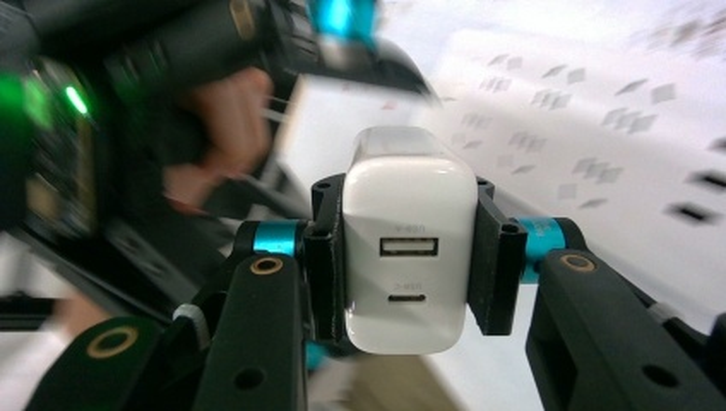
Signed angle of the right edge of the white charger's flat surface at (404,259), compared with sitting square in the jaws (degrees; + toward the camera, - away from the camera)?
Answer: 1
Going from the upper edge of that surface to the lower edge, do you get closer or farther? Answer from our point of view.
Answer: farther
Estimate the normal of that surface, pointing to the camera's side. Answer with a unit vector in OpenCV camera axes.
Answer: [-0.01, 0.27, -0.96]
